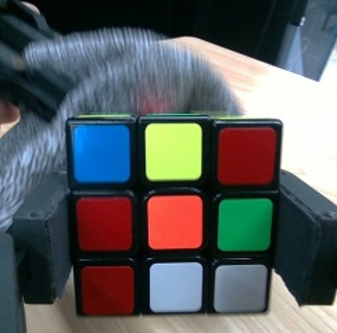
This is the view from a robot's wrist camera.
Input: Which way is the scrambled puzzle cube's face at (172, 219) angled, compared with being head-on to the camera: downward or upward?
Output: down
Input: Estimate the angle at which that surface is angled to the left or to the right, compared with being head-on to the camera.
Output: 7 degrees right
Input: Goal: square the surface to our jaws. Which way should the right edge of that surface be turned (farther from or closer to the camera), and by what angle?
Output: turn it 1 degree closer to the camera
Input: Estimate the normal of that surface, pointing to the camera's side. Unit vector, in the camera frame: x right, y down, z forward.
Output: [0.11, 0.17, -0.98]
